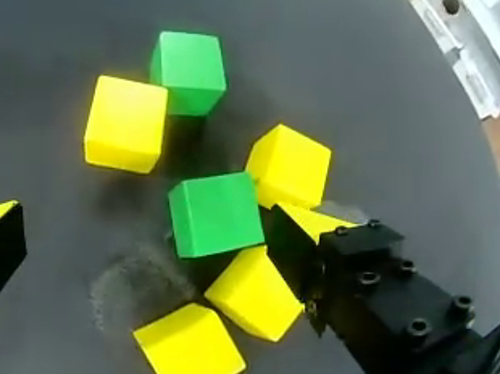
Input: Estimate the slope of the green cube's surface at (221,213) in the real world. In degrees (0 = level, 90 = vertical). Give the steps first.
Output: Normal (right, down, forward): (0.36, -0.18, -0.92)
Up: (0.40, -0.22, -0.89)
Result: 3 deg.
